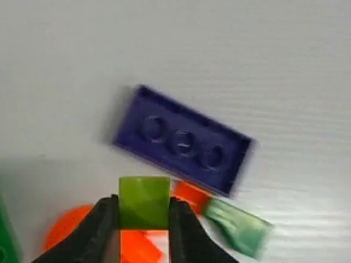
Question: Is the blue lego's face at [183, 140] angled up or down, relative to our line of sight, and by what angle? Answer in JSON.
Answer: {"direction": "up", "degrees": 5}

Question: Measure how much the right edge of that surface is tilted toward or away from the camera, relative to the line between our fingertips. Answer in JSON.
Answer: {"direction": "away", "degrees": 10}

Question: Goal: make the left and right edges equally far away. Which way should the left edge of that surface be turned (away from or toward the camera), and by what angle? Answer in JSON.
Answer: {"turn": "away", "degrees": 12}

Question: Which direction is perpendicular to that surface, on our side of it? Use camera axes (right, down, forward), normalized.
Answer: x=0.20, y=-0.11, z=-0.97

